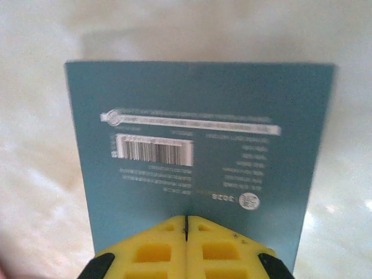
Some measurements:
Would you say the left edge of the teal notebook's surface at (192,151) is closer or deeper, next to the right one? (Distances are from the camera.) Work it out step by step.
Normal (right, down, forward): [-0.23, 0.29, -0.93]
Result: deeper

